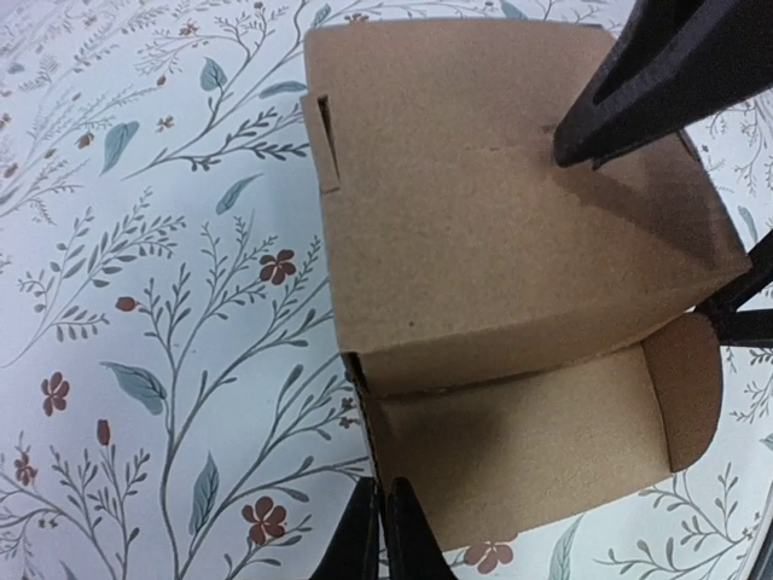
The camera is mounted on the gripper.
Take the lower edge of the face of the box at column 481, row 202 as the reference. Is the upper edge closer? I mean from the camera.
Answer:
No
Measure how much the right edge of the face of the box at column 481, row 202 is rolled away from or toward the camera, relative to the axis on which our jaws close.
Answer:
1° away
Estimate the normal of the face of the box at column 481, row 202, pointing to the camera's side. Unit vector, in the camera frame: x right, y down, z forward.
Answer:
x=0.02, y=-0.35, z=-0.94
